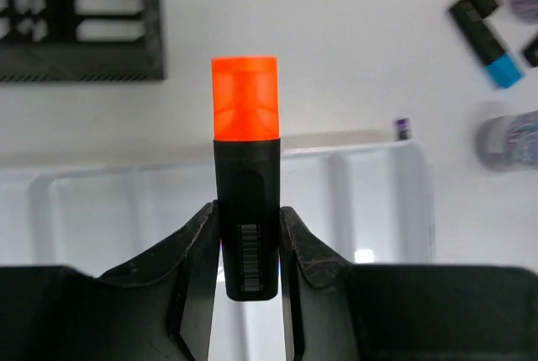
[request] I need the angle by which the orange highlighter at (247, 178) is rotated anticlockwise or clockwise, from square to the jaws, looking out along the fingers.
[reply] 2° anticlockwise
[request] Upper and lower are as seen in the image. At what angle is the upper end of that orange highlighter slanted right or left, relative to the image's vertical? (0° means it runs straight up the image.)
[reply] 3° left
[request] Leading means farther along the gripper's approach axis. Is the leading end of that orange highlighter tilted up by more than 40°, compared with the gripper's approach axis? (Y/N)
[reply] Y
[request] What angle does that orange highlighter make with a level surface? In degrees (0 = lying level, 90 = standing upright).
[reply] 16°
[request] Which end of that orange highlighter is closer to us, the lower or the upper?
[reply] The upper end
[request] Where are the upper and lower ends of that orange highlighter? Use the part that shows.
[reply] (241, 57) and (253, 300)
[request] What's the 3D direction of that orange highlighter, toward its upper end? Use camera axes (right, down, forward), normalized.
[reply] x=-0.03, y=-0.96, z=-0.29
